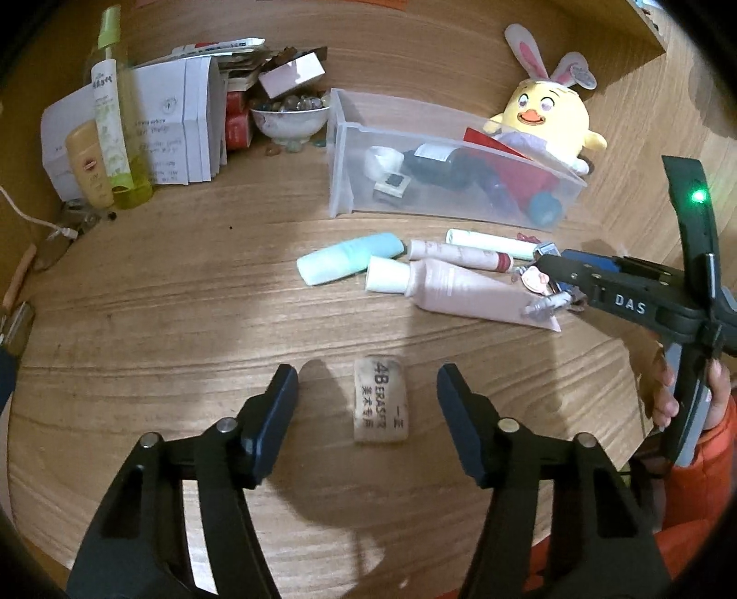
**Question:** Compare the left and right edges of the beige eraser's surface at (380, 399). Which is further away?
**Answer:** Right

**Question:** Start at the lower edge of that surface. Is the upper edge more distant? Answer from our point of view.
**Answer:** Yes

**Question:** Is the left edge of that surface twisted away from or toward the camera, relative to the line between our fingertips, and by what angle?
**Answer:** 6° toward

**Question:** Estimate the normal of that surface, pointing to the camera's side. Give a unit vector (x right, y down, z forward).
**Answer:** [0.12, -0.63, -0.77]

